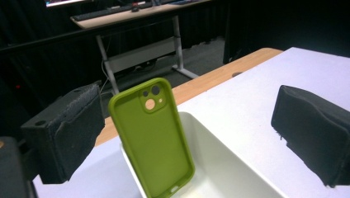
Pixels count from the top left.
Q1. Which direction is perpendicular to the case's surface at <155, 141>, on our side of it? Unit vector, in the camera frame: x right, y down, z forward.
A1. (0.54, 0.13, -0.83)

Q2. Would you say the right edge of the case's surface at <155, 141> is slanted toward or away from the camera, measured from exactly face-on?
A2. Away from the camera

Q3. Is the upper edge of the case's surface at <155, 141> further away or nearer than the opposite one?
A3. Nearer

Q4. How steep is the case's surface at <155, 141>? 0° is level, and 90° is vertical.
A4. 73°

